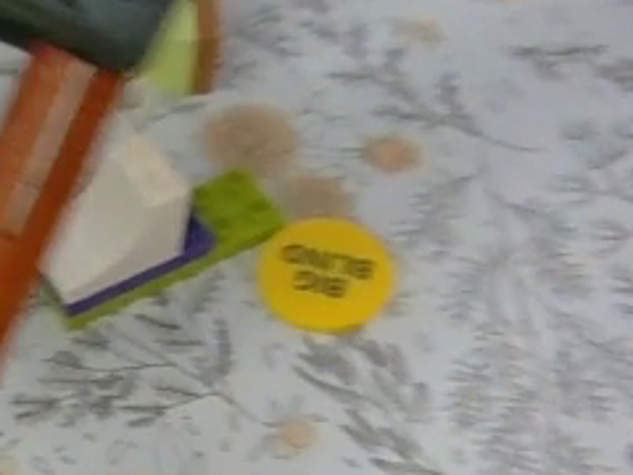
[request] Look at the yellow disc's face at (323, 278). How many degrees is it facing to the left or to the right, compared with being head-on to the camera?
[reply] 11 degrees right.
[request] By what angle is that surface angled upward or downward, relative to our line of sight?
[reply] 33 degrees up.
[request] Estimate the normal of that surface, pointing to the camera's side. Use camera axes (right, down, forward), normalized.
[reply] [0.16, -0.57, -0.81]
